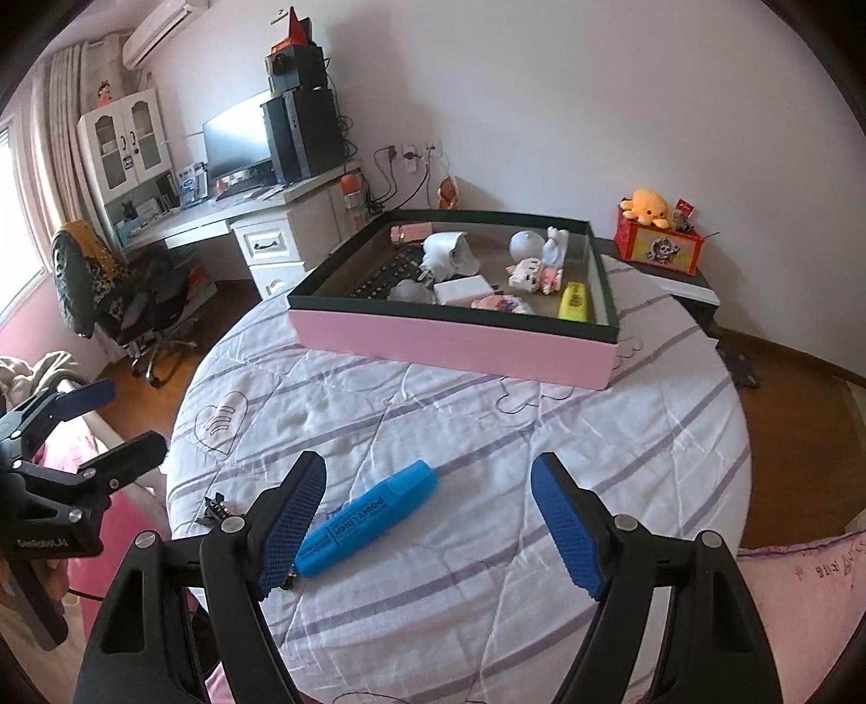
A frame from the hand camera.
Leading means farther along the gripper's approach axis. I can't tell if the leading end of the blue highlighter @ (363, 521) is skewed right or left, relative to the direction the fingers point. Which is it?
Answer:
Right
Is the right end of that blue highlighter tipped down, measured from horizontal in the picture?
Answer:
No
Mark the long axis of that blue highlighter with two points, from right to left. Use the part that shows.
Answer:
(432, 470) and (292, 569)
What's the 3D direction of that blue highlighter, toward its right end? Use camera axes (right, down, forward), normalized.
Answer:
(0.75, -0.47, 0.46)
